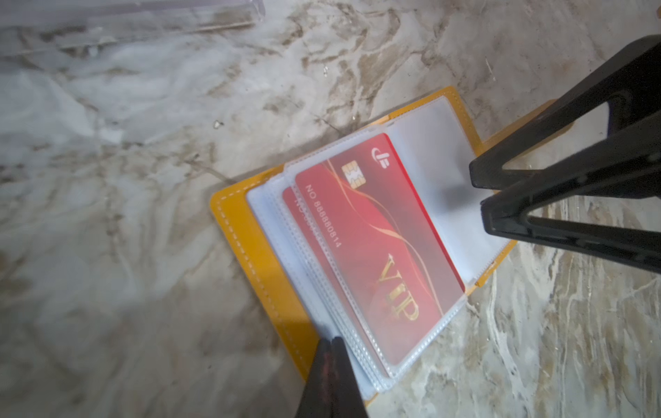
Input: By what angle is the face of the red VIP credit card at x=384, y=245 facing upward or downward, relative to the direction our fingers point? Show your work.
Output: Normal (right, down, forward): x=0.35, y=-0.20, z=-0.92
Fingers: x=-0.01, y=-0.41, z=0.91
Result: Upward by 36°
